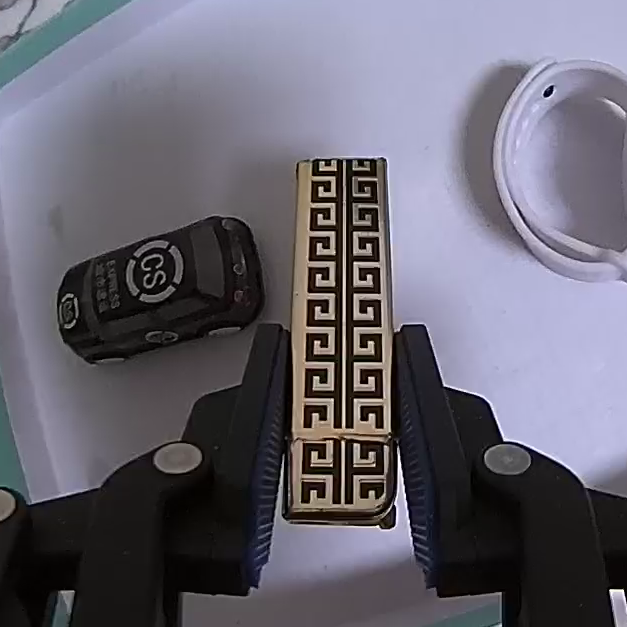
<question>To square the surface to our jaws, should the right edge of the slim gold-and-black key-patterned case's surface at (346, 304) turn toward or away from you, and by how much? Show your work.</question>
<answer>Normal (right, down, forward): (-0.07, -0.35, -0.93)
Line between the fingertips: (1.00, 0.01, -0.03)
Result: Turn it 3° away from me.</answer>
